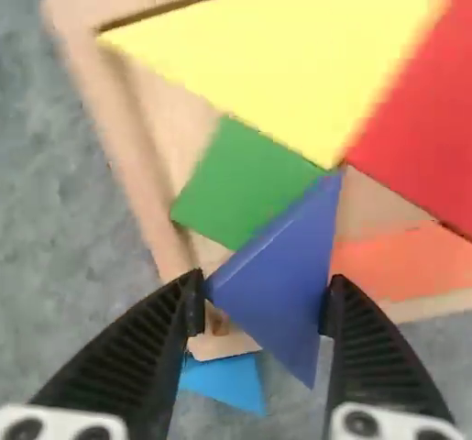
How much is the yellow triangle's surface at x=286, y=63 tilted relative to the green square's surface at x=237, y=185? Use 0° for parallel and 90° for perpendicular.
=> 1°
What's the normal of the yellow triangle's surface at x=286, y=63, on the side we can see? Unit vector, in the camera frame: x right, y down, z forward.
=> (0.05, 0.43, -0.90)
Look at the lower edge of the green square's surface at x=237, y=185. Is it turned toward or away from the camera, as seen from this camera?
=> away from the camera
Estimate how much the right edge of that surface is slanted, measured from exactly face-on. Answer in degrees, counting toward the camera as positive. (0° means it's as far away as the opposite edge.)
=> -4
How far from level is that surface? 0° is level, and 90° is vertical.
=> 1°
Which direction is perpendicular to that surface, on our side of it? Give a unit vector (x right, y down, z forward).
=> (0.06, 0.43, -0.90)
